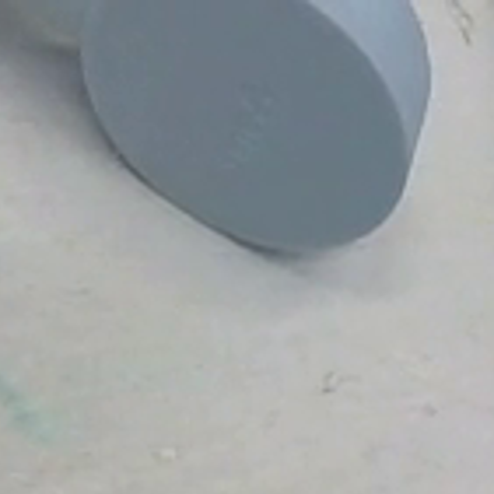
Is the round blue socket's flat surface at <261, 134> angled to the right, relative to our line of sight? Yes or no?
No.
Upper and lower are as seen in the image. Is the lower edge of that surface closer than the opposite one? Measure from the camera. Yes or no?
No.
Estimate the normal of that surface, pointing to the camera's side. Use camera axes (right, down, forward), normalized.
[-0.26, 0.66, -0.70]
